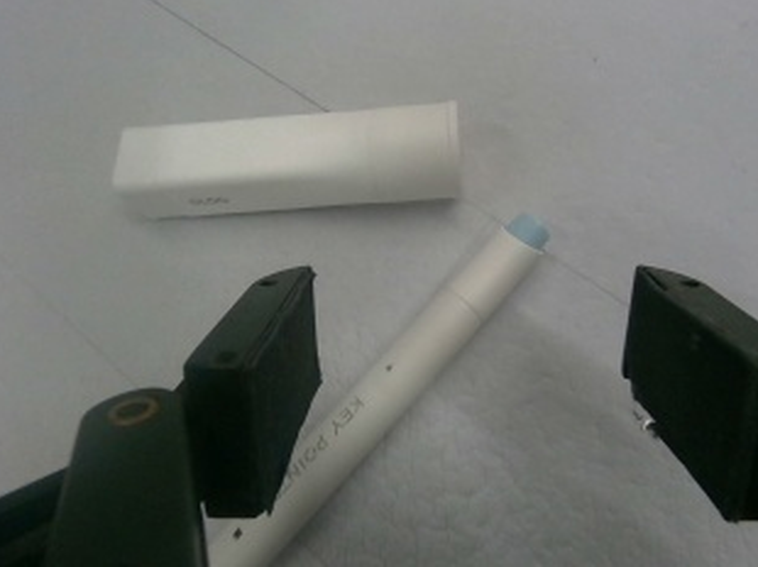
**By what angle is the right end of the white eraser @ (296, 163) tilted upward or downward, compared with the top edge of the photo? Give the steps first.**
Ends: right (459, 148); left (112, 180)
Result: 5 degrees up

